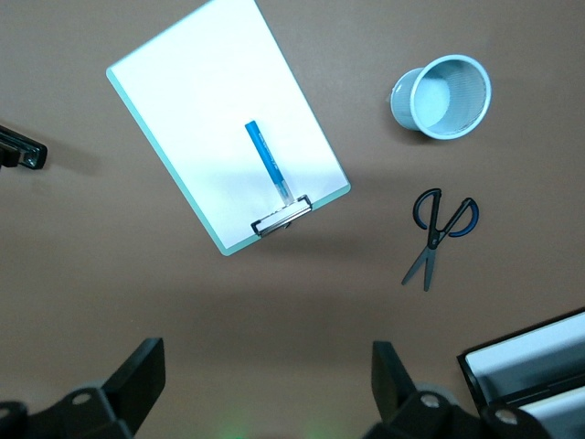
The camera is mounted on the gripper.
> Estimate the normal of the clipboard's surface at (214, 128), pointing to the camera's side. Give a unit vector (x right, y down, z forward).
x=-0.02, y=0.27, z=-0.96
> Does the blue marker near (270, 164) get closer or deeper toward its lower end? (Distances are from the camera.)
Deeper
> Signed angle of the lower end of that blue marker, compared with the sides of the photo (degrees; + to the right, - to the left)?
27
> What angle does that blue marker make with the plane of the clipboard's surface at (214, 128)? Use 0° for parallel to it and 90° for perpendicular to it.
6°
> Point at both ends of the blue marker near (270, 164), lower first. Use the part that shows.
(290, 204) and (248, 122)
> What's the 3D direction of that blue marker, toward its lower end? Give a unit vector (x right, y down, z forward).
x=0.43, y=0.84, z=0.33
